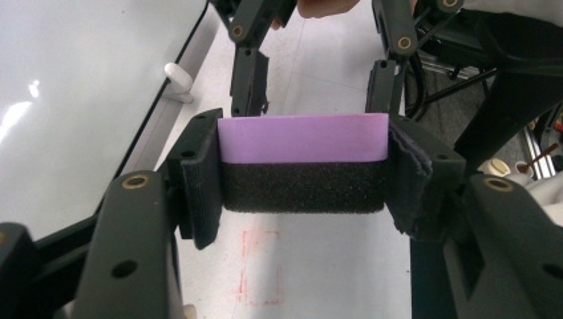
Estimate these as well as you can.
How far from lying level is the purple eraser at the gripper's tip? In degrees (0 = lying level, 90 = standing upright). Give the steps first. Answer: Ends: right [388, 138]; left [219, 142]
Axis, left to right (right, down, forward): x=1.00, y=-0.02, z=-0.10
Up: x=0.13, y=-0.48, z=-0.87
Result: 13°
